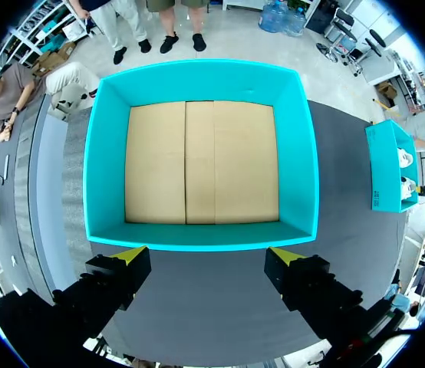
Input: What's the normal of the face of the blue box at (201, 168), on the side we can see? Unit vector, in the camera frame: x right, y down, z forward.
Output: (0.04, -0.03, -1.00)
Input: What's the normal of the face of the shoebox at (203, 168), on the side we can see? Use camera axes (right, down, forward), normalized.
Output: (0.04, -0.03, -1.00)
